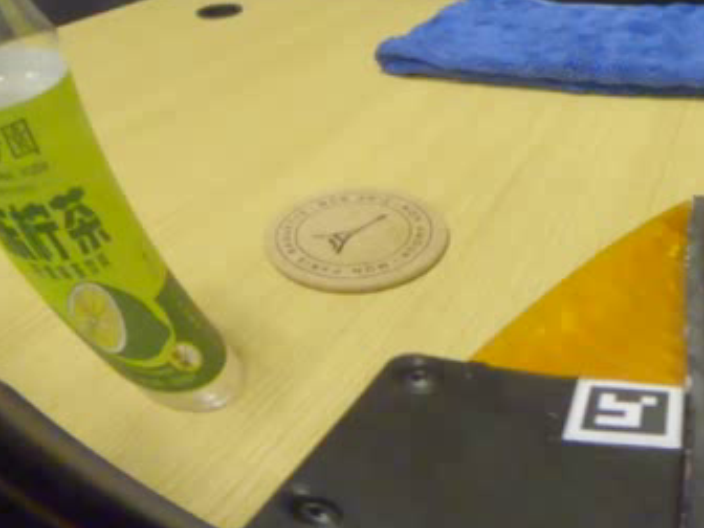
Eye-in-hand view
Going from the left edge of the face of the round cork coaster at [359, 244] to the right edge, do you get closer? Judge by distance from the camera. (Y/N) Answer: Y
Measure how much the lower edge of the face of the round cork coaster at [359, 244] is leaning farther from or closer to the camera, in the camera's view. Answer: Closer to the camera by 51 degrees.
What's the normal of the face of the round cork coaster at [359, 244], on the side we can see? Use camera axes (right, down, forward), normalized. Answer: [-0.24, -0.74, -0.63]
